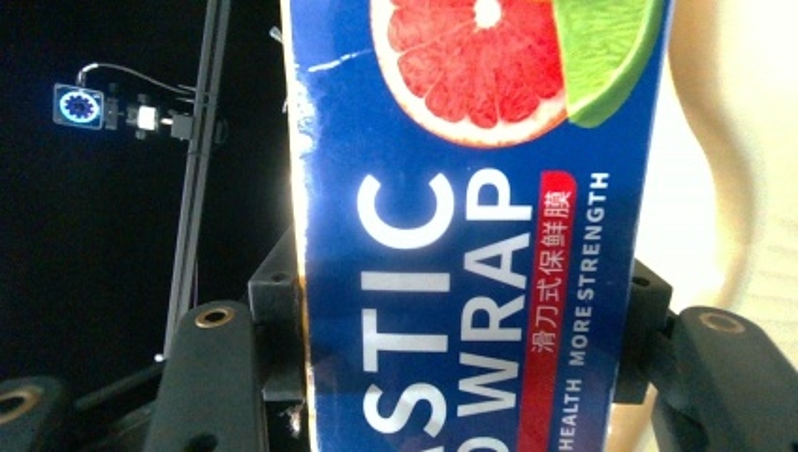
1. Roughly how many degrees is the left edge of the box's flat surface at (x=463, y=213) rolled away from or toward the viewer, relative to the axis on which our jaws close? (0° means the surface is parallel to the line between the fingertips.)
away from the viewer by 3 degrees
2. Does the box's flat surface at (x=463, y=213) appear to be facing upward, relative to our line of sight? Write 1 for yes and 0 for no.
0
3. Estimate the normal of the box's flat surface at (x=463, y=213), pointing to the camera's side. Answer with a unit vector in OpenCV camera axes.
(-0.04, 0.26, -0.96)
